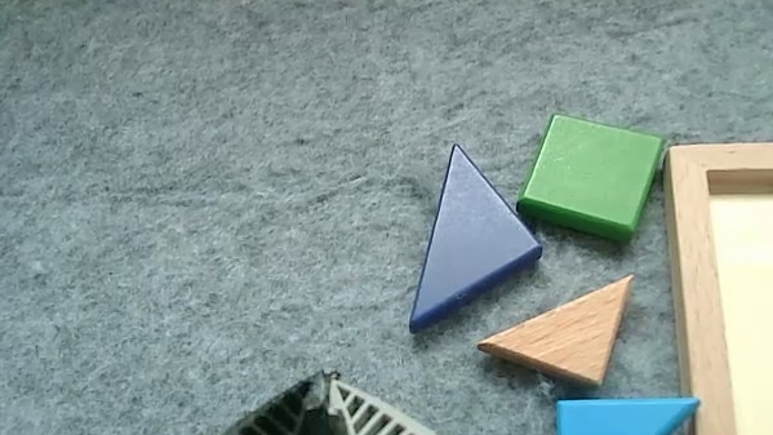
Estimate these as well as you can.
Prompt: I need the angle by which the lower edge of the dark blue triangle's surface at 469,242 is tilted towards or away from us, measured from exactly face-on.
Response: 27° towards

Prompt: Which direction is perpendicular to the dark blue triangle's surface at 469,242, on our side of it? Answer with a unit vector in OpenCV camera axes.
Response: x=-0.14, y=-0.49, z=-0.86

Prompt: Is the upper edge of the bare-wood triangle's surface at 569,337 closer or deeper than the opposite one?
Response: deeper

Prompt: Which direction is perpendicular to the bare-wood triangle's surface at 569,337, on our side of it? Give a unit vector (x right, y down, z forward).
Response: x=-0.15, y=-0.49, z=-0.86

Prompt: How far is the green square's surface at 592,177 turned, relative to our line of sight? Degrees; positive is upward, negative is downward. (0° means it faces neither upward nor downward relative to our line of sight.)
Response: 33

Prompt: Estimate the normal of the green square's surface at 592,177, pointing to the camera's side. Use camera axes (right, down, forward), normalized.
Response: x=-0.15, y=-0.49, z=-0.86

